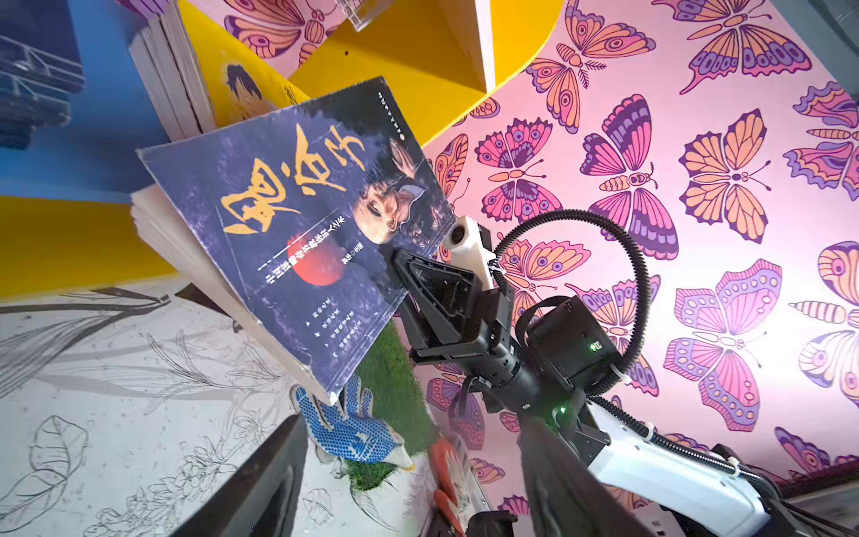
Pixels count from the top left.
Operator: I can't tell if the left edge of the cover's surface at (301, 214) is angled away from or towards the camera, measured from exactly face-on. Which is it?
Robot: towards the camera
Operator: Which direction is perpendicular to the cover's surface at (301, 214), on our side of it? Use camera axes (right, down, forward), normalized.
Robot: (0.74, -0.20, -0.64)
